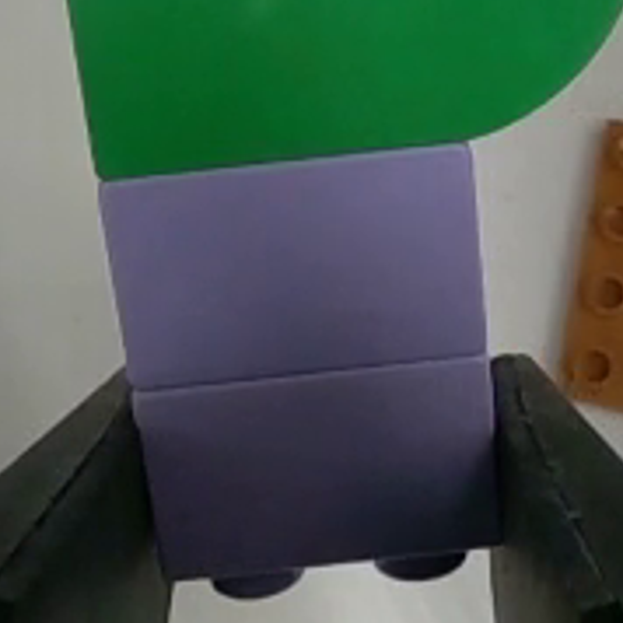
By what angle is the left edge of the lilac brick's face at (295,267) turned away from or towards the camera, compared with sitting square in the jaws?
0 degrees.

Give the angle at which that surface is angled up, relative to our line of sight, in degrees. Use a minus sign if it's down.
-22

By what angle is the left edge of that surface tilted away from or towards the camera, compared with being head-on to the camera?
Away from the camera by 4 degrees.

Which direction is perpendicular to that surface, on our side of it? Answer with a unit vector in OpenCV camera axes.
(-0.05, 0.41, -0.91)

